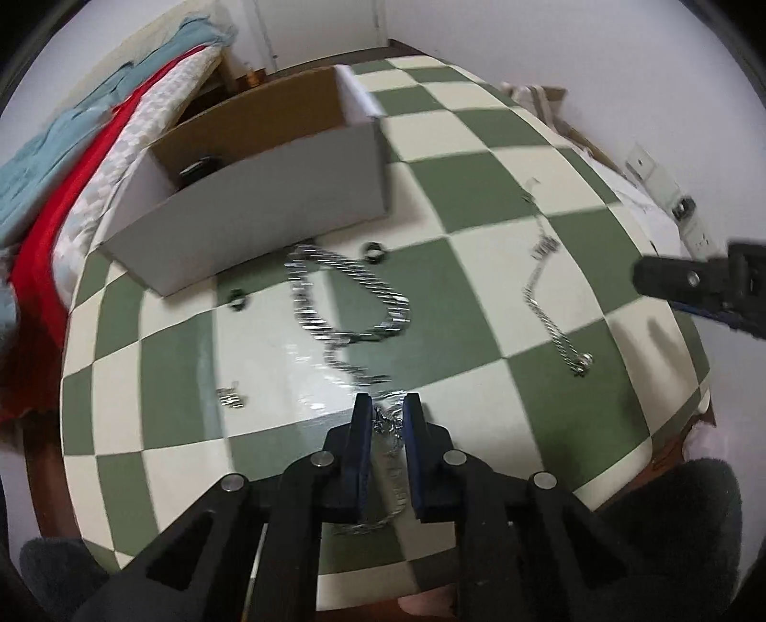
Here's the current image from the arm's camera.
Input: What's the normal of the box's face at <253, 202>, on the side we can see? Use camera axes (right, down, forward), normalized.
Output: (0.28, 0.86, -0.42)
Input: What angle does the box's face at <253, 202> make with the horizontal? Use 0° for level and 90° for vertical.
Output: 90°
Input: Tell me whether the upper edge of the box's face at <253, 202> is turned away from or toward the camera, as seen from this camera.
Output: toward
